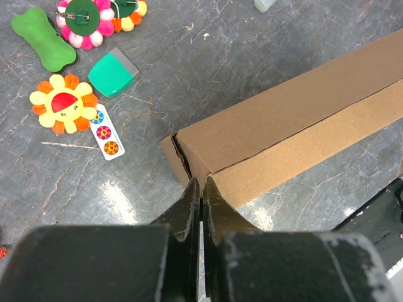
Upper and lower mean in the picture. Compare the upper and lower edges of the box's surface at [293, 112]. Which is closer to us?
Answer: Lower.
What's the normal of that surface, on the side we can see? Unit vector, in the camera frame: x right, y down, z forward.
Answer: x=-0.25, y=-0.77, z=-0.59
